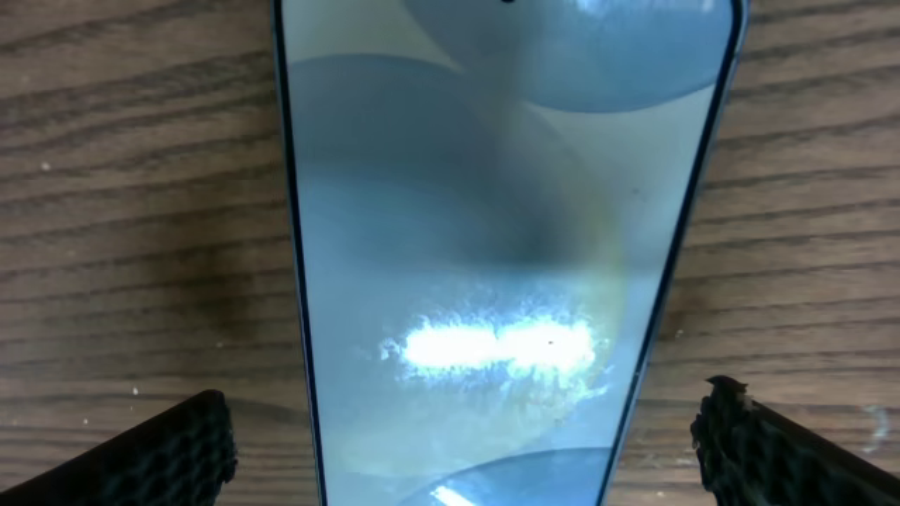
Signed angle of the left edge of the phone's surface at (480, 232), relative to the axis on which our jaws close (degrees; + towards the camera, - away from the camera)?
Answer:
-3
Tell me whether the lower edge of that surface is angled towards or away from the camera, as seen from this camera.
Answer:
away
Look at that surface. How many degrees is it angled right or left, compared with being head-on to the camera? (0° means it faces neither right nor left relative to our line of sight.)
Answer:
0°
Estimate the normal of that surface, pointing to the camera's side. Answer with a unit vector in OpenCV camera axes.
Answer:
x=-0.05, y=0.42, z=-0.91
